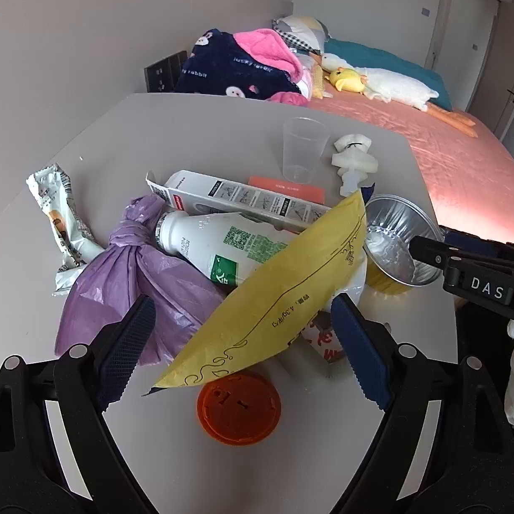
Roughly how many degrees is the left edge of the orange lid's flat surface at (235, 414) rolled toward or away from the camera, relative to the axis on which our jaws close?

1° toward

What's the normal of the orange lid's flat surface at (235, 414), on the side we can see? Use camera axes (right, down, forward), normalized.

[0.08, -0.53, -0.85]

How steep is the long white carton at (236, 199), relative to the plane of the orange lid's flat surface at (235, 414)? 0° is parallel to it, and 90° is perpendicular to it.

3°

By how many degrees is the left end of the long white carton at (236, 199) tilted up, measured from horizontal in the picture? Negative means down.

12

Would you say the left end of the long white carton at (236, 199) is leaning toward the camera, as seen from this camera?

no

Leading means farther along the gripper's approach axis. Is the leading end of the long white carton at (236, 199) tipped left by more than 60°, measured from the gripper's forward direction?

yes

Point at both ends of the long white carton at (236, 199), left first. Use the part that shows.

(145, 181) and (326, 220)

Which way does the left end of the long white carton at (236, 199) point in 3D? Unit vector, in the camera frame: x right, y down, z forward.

[-0.96, -0.25, 0.12]

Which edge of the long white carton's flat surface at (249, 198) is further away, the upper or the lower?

upper

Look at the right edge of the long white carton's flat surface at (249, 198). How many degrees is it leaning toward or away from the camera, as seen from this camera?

2° away

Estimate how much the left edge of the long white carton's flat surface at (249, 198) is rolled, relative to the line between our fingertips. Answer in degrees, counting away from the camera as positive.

0

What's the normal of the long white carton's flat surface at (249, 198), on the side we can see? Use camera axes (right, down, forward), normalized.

[0.05, -0.51, -0.86]

